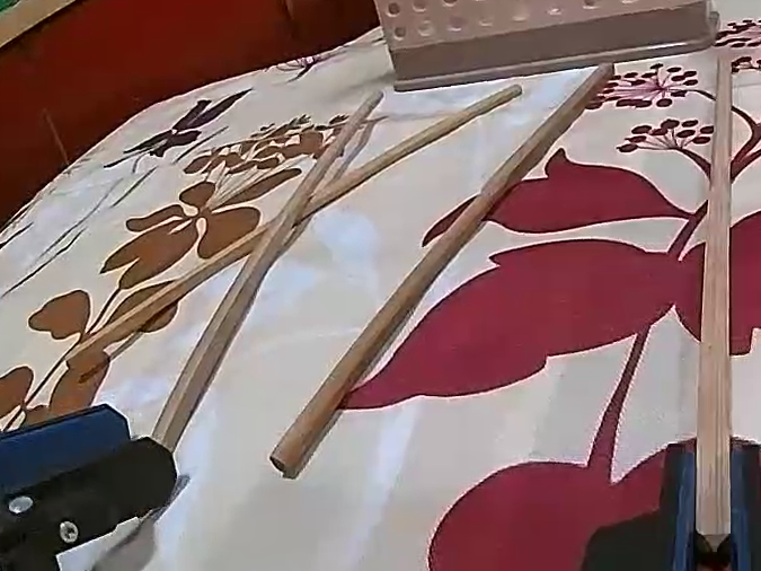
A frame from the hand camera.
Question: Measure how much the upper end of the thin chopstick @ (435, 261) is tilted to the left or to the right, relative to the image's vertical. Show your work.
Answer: Ends: upper (611, 66); lower (278, 470)
Result: Right by 39 degrees

